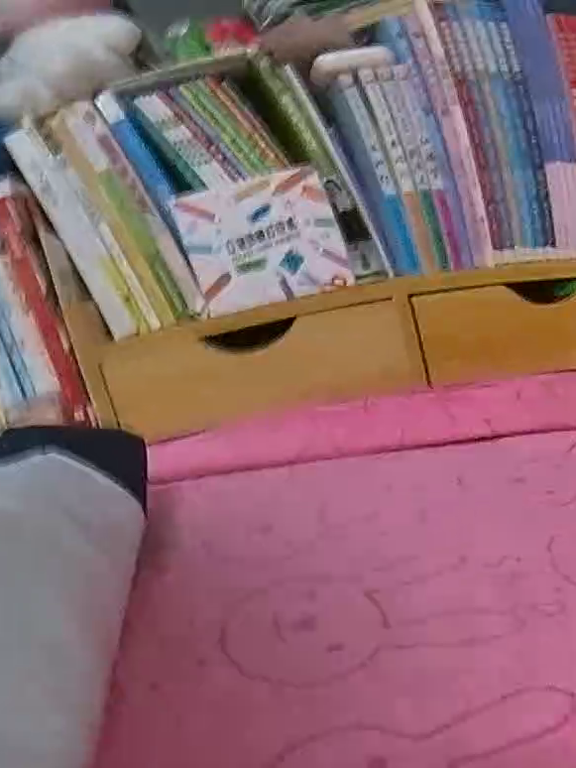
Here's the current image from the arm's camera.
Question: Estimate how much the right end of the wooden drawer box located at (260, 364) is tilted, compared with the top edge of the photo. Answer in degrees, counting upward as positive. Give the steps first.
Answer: Ends: right (415, 333); left (105, 404)
Result: 13

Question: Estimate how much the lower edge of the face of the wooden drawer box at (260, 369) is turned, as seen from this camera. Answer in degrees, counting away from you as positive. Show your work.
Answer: Normal (right, down, forward): (0.02, 0.00, -1.00)
Result: -1

